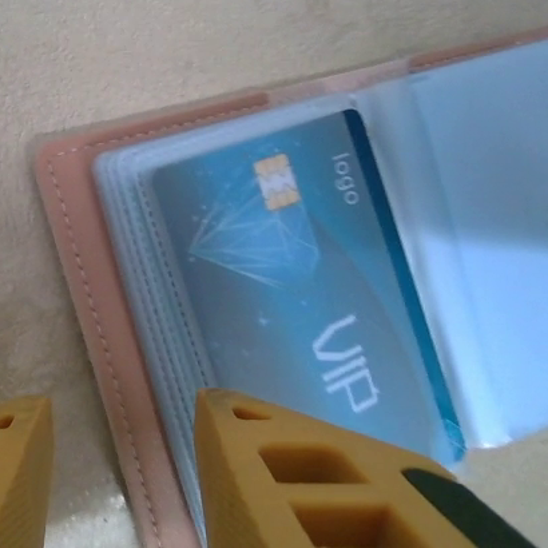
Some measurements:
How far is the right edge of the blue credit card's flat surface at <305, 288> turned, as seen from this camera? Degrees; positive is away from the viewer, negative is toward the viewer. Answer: 34
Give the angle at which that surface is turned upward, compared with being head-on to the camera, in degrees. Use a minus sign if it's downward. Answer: -5
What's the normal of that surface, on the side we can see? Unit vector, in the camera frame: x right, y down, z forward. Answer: (0.51, 0.05, -0.86)
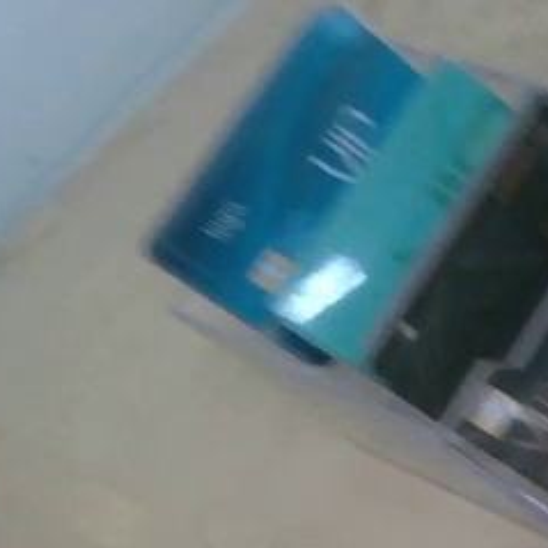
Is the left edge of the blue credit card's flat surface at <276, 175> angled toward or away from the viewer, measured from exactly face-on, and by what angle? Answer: toward by 5°
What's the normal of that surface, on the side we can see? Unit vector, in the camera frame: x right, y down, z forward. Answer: (0.08, -0.18, -0.98)
